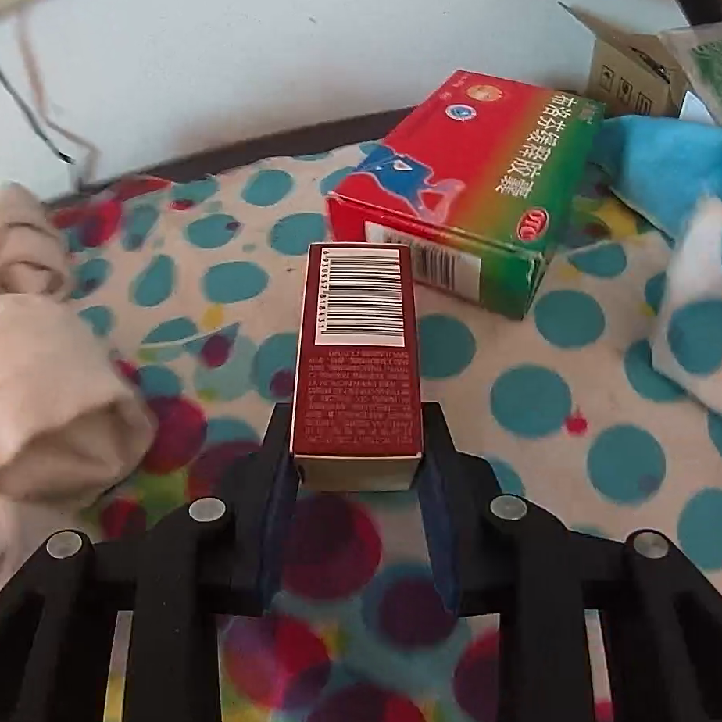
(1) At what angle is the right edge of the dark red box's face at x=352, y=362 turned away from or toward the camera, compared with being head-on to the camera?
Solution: toward by 2 deg
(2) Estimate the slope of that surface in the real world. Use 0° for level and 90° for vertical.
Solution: 8 deg
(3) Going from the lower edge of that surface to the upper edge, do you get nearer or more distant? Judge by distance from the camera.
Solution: more distant
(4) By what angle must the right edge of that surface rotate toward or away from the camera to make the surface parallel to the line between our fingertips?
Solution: turn it away from the camera by 1 deg
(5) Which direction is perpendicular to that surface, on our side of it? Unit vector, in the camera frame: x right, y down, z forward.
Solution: (-0.01, -0.48, -0.88)
